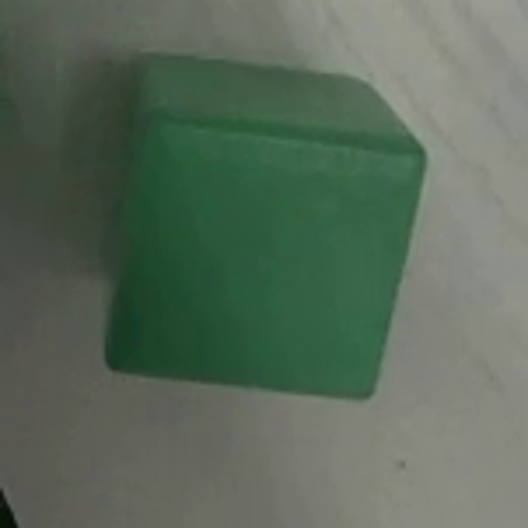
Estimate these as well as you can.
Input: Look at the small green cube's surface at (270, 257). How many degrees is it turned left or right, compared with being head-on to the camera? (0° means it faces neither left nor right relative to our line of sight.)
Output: right by 7°
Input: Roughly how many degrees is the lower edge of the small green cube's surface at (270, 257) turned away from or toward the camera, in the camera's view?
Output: away by 19°
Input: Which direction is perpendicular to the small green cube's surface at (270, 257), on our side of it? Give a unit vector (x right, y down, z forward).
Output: (0.11, 0.33, -0.94)
